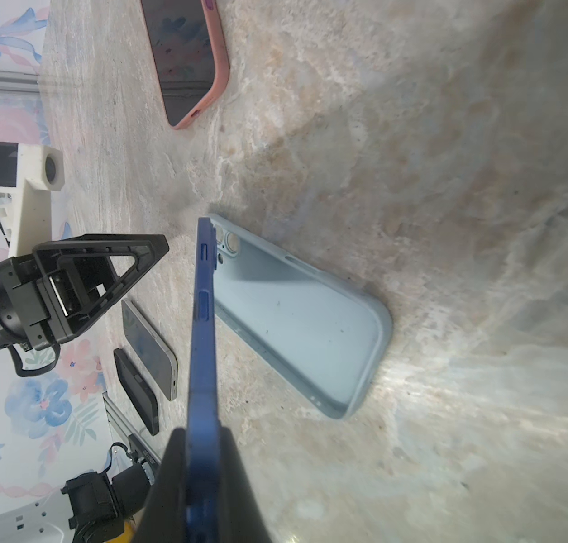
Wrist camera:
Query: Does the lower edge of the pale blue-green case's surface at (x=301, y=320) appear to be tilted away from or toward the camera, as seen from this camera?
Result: away from the camera
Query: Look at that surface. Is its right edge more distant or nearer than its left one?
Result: nearer
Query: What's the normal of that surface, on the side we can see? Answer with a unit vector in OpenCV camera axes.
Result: x=-0.66, y=0.22, z=-0.72
